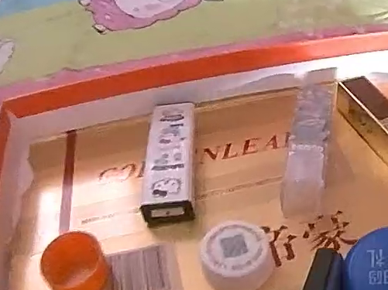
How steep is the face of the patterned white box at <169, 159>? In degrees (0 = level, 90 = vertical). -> 2 deg
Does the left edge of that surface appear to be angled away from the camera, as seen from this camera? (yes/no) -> yes
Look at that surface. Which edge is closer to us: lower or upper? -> lower
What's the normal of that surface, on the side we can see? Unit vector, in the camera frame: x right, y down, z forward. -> (-0.14, -0.77, -0.63)
